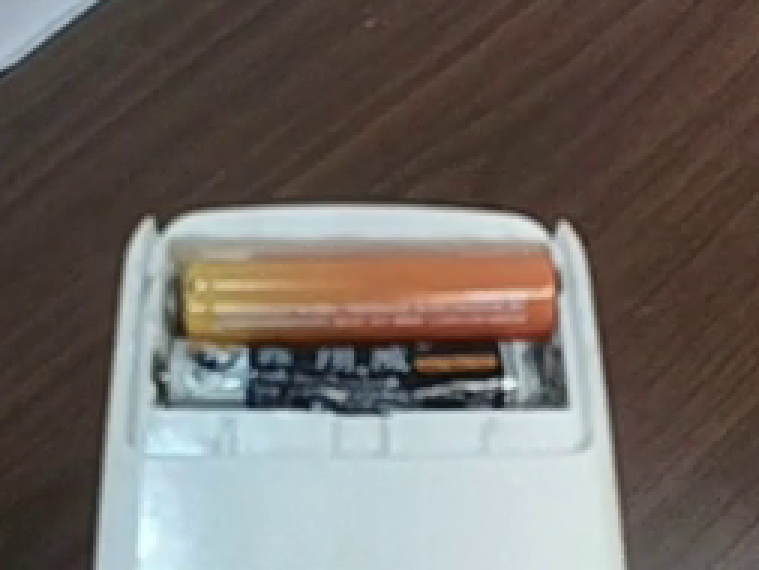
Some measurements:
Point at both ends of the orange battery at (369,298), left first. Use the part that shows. (181,299) and (556,296)
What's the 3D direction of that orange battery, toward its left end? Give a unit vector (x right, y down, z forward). (-1.00, 0.01, -0.05)
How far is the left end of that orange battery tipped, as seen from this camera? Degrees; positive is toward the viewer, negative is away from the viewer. 3
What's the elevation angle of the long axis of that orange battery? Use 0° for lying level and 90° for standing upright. 18°
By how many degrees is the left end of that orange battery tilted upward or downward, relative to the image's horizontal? 0°
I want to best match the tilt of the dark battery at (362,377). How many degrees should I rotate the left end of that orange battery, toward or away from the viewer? turn it 1° toward the viewer
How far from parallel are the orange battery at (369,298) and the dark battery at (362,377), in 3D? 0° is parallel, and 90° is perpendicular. 1°
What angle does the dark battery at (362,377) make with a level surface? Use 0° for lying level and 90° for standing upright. 18°
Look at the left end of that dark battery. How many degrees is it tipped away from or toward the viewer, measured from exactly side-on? 3° toward
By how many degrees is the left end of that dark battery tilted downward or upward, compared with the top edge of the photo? 0°
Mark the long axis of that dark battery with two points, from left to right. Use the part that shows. (166,376) and (559,375)
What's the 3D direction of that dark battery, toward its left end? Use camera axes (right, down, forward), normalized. (-1.00, 0.00, -0.06)
